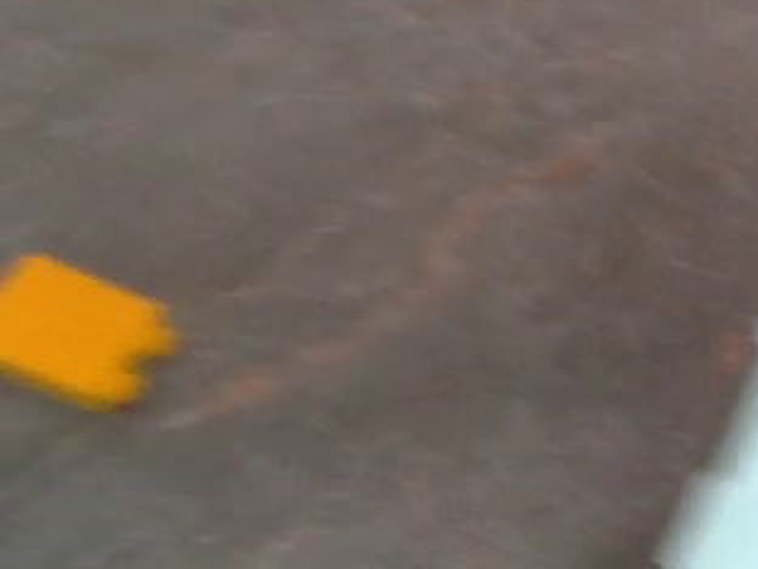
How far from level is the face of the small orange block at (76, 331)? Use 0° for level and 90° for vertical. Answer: 1 degree.
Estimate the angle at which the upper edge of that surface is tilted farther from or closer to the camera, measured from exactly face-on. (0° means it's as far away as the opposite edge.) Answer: 24 degrees farther from the camera.
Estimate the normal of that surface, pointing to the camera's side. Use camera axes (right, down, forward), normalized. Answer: [0.06, -0.44, -0.90]
